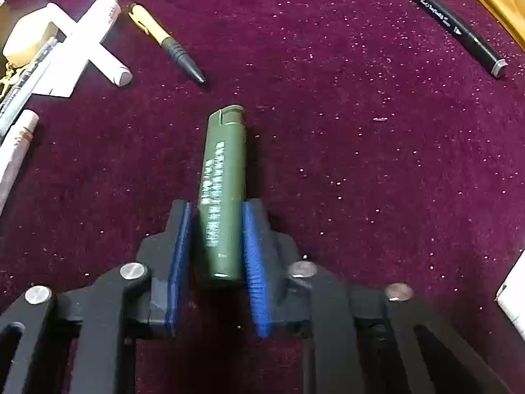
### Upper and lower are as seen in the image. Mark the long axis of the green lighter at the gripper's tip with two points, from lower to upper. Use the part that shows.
column 218, row 282 and column 227, row 104

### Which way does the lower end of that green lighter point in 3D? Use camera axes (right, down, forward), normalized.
(0.03, 0.88, -0.48)

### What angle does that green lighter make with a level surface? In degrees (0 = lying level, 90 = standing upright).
3°

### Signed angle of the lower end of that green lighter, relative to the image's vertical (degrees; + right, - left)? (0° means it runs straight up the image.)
-3

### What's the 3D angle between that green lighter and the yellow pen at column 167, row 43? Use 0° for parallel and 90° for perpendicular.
35°

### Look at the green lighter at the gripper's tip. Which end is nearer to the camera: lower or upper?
lower

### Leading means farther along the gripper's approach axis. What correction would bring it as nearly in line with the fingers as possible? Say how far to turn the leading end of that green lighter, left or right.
turn it left by 4°

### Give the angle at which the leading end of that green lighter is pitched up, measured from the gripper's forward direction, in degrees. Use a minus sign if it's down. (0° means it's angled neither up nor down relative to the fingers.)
34

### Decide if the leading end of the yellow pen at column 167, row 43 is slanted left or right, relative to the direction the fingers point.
left

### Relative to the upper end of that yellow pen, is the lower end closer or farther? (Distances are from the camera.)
closer

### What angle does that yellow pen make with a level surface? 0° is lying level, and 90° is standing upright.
1°

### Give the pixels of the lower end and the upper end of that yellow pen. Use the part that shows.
column 205, row 82 and column 129, row 4

